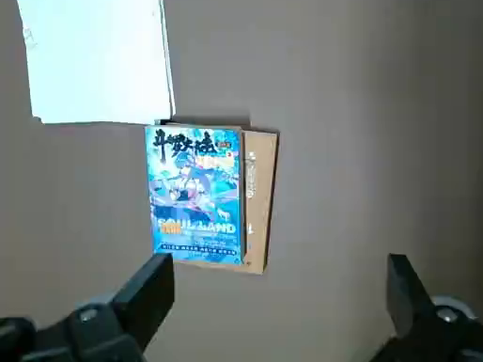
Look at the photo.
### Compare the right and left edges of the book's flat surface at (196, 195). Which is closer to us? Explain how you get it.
Normal (right, down, forward): x=-0.29, y=0.29, z=-0.91
Result: right

